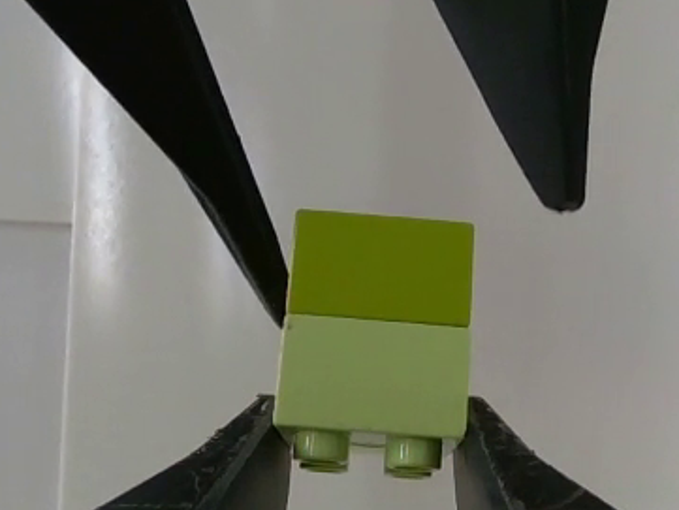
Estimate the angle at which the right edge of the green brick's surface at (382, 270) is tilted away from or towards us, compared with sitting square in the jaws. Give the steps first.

Normal (right, down, forward): (0.00, -0.36, -0.93)
Line between the fingertips: (1.00, -0.01, -0.08)
Result: Away from us by 4 degrees

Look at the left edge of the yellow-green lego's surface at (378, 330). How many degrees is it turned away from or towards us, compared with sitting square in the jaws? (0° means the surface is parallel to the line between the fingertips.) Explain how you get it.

Normal (right, down, forward): (-0.01, -0.33, -0.94)
Line between the fingertips: (1.00, -0.01, -0.08)
Result: Towards us by 4 degrees

